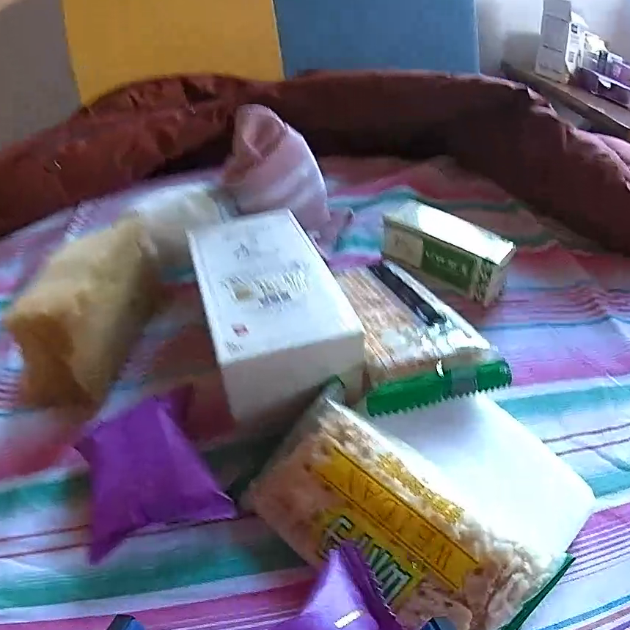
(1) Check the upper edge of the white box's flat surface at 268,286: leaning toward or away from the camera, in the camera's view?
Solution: Away from the camera
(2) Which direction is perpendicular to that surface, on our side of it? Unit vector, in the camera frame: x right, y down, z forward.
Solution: (-0.01, -0.75, -0.66)
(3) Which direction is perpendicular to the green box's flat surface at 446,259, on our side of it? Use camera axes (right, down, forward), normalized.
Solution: (-0.60, 0.50, -0.62)
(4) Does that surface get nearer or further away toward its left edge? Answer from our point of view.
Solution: Further away
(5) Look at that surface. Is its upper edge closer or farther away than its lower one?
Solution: Closer
